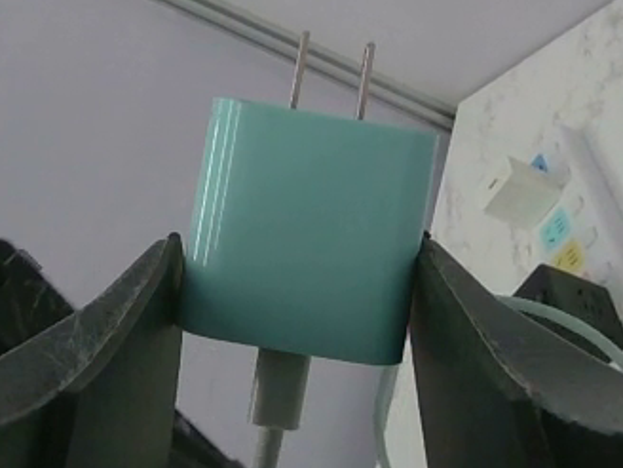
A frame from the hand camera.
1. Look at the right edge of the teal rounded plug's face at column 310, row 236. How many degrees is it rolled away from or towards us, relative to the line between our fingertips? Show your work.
Normal (right, down, forward): x=0.02, y=0.07, z=-1.00
Line between the fingertips: x=1.00, y=-0.01, z=0.01
Result: 1° away from us
